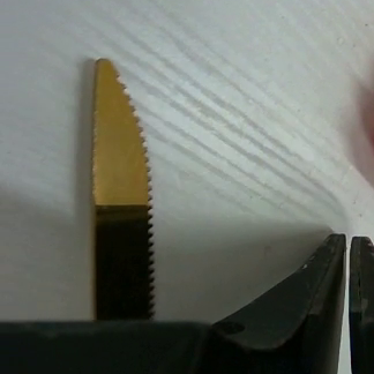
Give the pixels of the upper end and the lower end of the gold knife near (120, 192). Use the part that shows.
(110, 60) and (131, 321)
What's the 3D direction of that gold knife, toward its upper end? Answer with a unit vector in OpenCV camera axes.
[-0.04, -0.98, -0.21]
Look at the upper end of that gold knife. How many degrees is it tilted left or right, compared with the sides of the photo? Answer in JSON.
{"direction": "left", "degrees": 4}
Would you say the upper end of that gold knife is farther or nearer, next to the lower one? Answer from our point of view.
nearer
